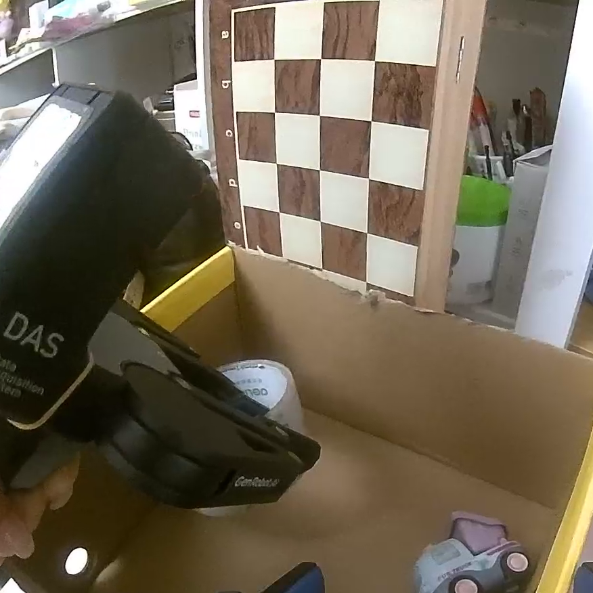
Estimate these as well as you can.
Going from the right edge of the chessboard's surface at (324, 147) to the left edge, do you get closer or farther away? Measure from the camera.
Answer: Farther away.
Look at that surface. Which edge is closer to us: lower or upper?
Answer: Upper.
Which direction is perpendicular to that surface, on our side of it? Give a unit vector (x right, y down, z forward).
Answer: (-0.62, 0.46, -0.63)
